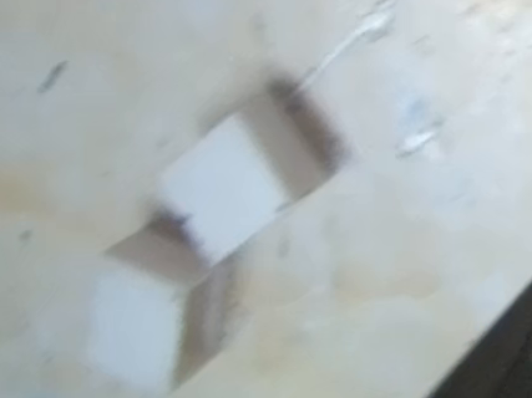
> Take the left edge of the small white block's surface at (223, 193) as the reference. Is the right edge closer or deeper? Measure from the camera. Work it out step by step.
Normal (right, down, forward): x=-0.65, y=0.40, z=-0.65
Result: closer
